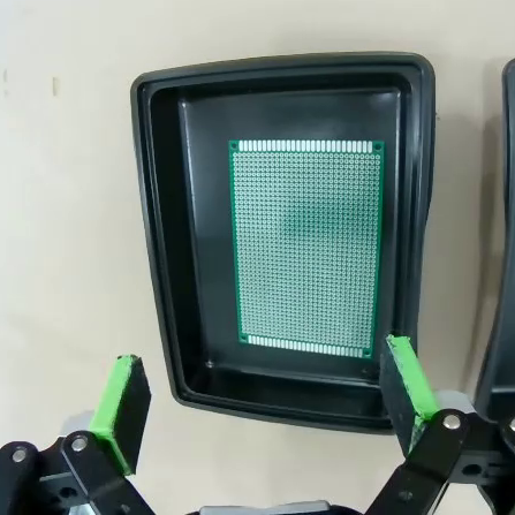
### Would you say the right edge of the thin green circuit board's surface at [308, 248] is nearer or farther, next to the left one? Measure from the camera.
Nearer.

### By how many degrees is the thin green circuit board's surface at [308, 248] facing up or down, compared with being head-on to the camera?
18° down.

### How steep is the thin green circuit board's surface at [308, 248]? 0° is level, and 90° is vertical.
0°.

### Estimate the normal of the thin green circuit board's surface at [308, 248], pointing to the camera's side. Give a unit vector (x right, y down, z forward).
(-0.31, 0.32, -0.89)

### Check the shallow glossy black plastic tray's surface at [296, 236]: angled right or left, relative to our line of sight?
Left.

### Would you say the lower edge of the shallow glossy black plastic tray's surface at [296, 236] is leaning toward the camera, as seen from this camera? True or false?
False.

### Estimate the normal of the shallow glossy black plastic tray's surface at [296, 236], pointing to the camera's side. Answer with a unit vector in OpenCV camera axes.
(-0.31, 0.33, -0.89)

